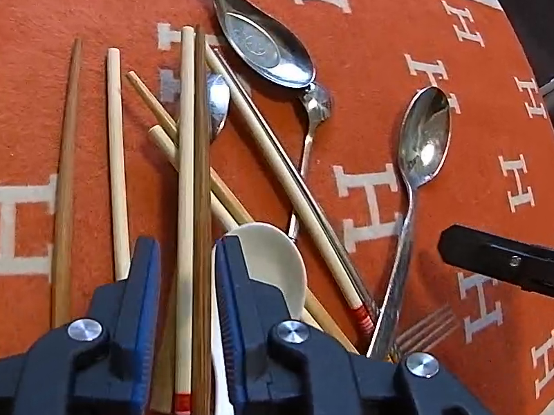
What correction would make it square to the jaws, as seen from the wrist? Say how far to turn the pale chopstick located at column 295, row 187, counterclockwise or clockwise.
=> turn it 33 degrees clockwise
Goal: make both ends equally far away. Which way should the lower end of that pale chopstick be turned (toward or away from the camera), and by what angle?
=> turn it 3 degrees toward the camera
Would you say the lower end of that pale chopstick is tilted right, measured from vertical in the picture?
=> yes
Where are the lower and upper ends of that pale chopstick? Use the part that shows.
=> column 375, row 331 and column 206, row 46
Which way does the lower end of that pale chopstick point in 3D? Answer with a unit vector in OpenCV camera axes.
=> x=0.51, y=0.86, z=0.06
